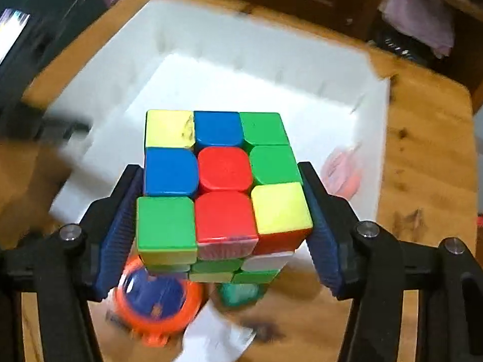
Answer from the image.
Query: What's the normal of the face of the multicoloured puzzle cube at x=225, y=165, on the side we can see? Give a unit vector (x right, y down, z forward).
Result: (0.11, -0.53, -0.84)
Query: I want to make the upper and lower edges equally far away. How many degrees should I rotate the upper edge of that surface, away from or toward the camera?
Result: turn it toward the camera by 35 degrees
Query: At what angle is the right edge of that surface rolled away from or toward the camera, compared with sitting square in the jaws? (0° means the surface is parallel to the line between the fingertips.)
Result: away by 3 degrees
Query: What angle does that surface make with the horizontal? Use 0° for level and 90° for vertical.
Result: 8 degrees
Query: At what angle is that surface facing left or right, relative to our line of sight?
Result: right by 5 degrees
